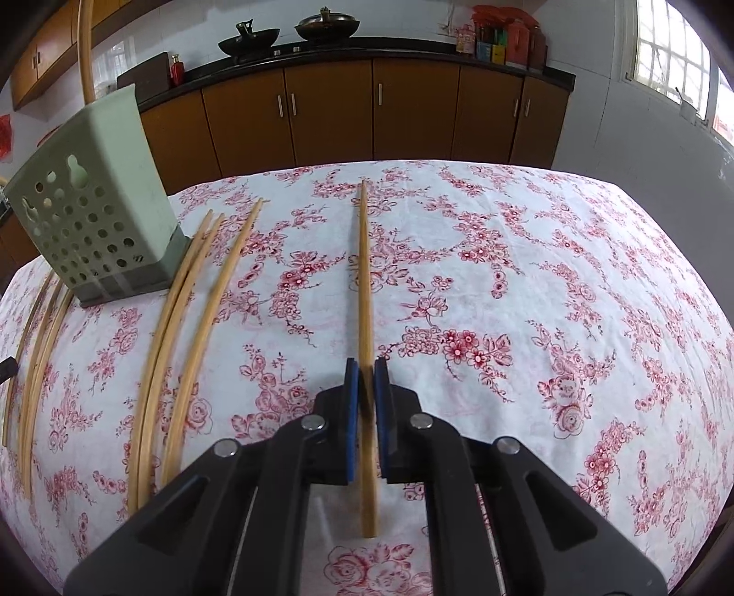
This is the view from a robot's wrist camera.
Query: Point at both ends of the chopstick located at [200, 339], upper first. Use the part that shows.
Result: [262, 199] and [166, 487]
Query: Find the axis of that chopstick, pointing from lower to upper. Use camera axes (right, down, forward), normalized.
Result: (0.00, -0.77, 0.64)
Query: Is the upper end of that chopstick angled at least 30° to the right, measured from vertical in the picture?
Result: Nope.
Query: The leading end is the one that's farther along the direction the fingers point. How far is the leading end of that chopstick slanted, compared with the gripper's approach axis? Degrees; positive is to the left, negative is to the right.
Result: 0
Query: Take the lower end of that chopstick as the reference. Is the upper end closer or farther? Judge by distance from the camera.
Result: Farther.
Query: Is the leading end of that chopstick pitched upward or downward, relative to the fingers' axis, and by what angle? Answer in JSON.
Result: {"direction": "up", "degrees": 36}
